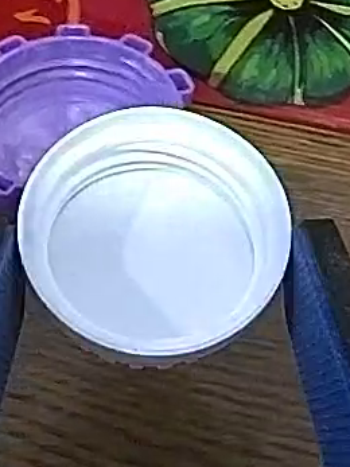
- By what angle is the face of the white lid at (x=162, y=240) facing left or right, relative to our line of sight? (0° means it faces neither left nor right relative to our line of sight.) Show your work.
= Normal (right, down, forward): [0.06, -0.41, -0.91]
Result: 3° right
